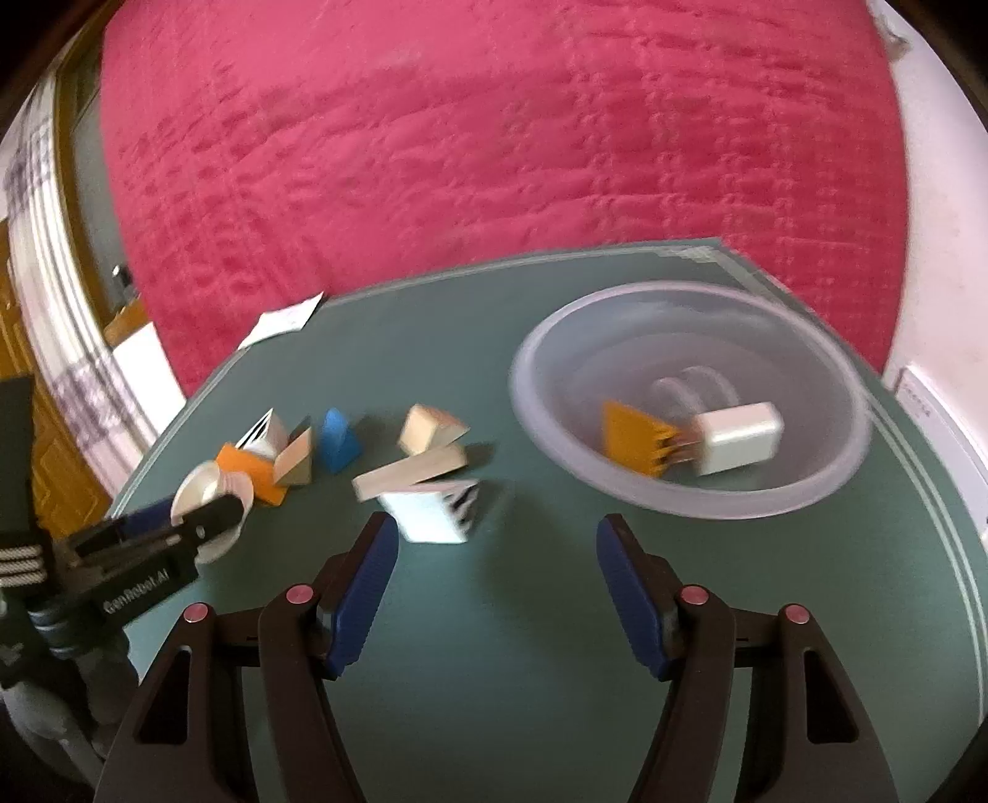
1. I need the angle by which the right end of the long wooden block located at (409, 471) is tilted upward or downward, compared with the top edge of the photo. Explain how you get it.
Ends: right (465, 452); left (354, 489)
Result: Upward by 19°
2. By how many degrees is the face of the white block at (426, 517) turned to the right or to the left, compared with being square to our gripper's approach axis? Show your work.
Normal (right, down, forward): (-0.13, 0.58, -0.80)
Fingers: (0.00, -0.21, 0.98)
Result: To the left by 8°
